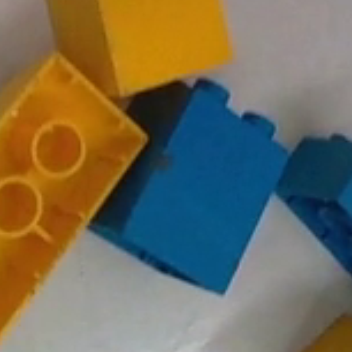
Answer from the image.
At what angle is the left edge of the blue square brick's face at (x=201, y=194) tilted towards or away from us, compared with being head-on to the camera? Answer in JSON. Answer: {"direction": "towards", "degrees": 30}
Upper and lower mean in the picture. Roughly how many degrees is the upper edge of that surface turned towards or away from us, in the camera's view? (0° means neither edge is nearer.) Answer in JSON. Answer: {"direction": "towards", "degrees": 7}
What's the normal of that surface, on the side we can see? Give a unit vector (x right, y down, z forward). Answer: (0.47, 0.09, -0.88)
